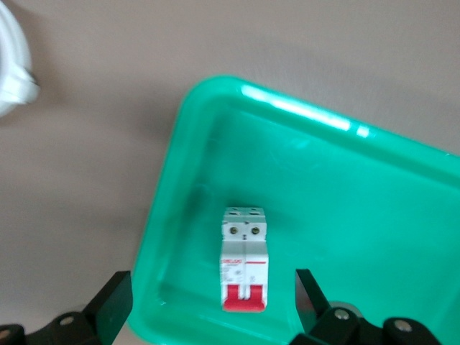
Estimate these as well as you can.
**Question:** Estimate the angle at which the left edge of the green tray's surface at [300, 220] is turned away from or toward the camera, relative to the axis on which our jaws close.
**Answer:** Away by 3°.

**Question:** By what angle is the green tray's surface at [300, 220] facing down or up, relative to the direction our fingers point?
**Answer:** Down by 6°.

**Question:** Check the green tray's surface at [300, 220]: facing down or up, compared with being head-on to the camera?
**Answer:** Down.

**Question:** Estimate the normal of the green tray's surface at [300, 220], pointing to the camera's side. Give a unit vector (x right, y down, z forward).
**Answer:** [-0.05, 0.22, -0.97]

